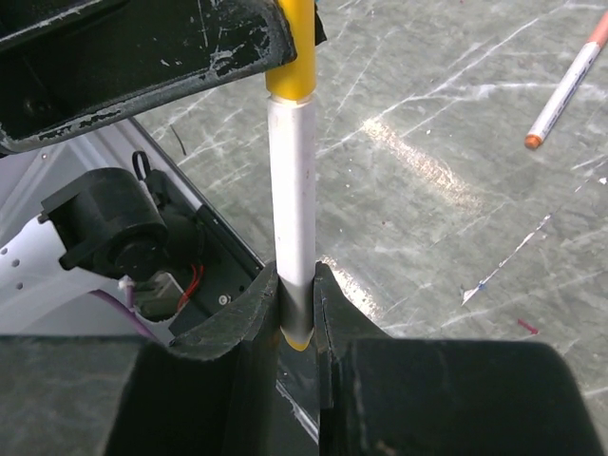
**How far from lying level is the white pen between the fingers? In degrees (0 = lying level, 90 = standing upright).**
36°

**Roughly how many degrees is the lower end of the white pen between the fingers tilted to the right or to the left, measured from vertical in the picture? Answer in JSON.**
{"direction": "right", "degrees": 1}

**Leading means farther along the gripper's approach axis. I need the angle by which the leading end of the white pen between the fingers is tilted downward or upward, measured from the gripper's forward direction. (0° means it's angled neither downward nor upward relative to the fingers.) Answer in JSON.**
{"direction": "up", "degrees": 72}

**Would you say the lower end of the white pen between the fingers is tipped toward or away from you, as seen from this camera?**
away

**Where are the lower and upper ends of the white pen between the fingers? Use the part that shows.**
(297, 350) and (293, 0)

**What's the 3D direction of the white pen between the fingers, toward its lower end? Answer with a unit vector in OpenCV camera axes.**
(0.00, 0.84, 0.54)

